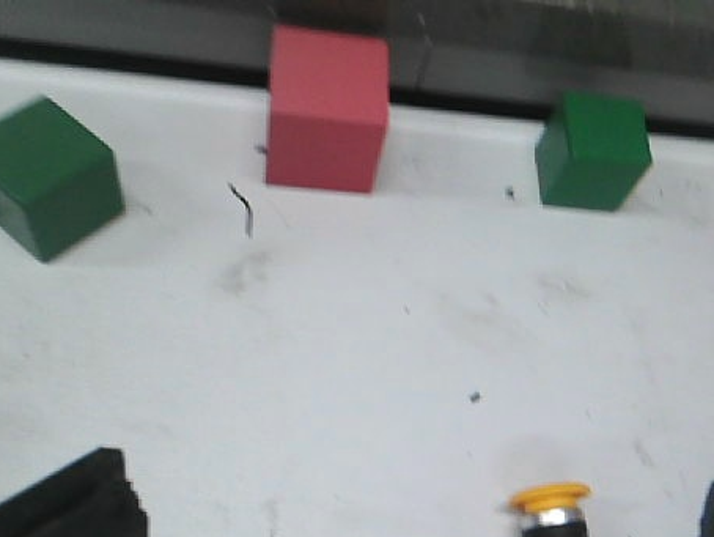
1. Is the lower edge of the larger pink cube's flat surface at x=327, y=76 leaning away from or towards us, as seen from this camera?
Towards
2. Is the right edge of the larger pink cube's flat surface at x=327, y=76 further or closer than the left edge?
Further
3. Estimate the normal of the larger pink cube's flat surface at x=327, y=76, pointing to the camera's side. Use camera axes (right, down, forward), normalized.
[0.14, -0.54, -0.83]
